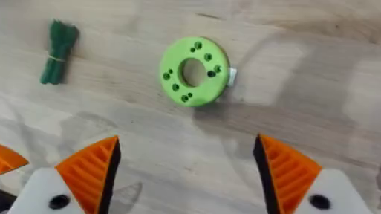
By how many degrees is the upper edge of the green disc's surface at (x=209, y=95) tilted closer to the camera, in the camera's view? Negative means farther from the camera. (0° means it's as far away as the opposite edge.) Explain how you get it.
Normal (right, down, forward): x=-0.29, y=0.13, z=-0.95
Result: 5
